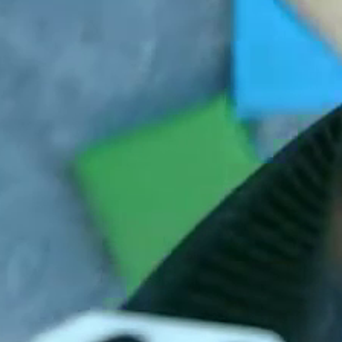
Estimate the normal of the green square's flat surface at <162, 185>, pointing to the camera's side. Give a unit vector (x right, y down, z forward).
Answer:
x=-0.25, y=0.36, z=-0.90
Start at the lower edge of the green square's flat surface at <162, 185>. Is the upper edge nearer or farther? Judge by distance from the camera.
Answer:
Nearer.
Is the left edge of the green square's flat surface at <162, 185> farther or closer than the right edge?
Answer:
Farther.
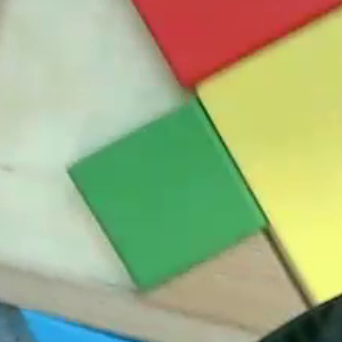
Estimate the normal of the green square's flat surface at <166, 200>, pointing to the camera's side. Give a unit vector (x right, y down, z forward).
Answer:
x=-0.28, y=0.06, z=-0.96
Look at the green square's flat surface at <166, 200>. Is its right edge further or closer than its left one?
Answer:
Closer.
